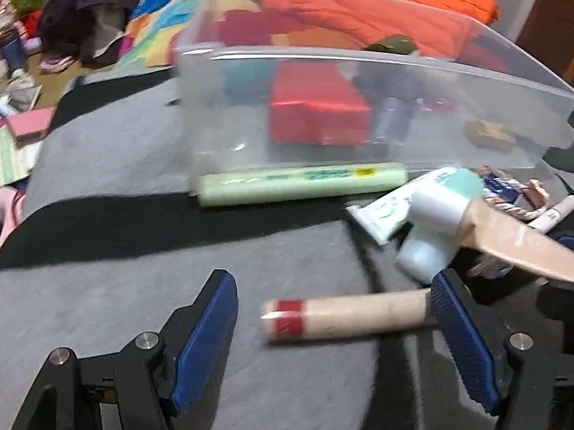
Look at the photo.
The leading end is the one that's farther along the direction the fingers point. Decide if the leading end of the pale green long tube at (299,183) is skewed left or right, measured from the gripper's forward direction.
right

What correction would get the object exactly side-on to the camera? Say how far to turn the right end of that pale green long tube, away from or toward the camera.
turn it 12 degrees toward the camera

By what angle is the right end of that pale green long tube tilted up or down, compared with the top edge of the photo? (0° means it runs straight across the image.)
4 degrees up

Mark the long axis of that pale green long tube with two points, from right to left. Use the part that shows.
(407,175) and (192,192)

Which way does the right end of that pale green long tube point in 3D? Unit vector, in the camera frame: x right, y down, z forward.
[0.99, -0.10, 0.13]

